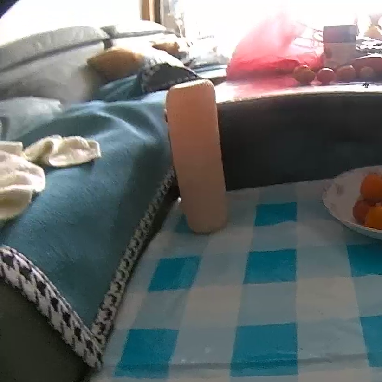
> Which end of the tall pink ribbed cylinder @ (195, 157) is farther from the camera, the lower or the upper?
the lower end
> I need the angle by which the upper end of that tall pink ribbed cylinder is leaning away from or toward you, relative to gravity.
1° away from me
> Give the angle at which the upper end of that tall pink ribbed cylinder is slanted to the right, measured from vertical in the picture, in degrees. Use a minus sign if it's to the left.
-7
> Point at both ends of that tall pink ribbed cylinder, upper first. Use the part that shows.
(189, 82) and (207, 233)
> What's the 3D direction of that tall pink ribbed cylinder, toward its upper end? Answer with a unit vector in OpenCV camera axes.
(-0.19, -0.91, -0.37)
